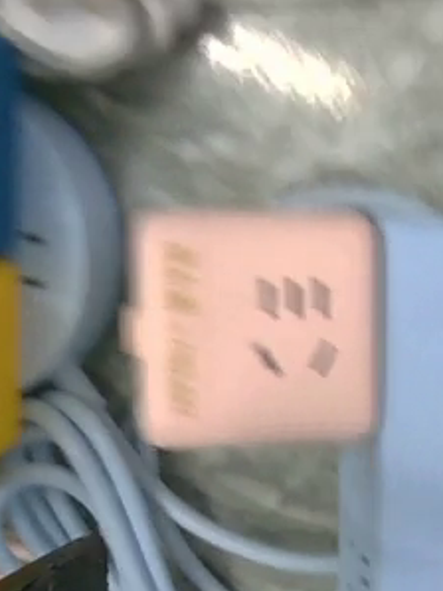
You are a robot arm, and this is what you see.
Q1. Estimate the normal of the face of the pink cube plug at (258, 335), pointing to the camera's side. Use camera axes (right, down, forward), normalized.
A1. [0.05, -0.06, -1.00]

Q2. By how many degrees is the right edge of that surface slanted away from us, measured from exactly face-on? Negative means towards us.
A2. 6

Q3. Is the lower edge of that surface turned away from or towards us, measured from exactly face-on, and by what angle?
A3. Towards by 1°

